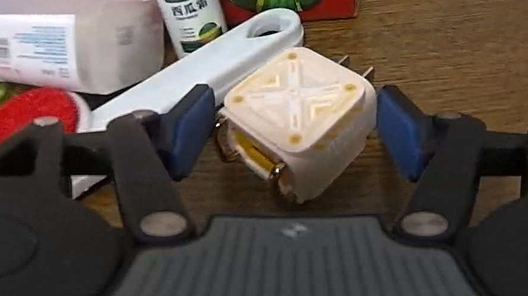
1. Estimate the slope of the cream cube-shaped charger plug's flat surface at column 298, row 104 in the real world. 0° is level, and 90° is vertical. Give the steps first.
Normal (right, down, forward): (-0.13, -0.55, -0.82)
Up: (-0.18, -0.57, -0.80)
Result: 3 degrees
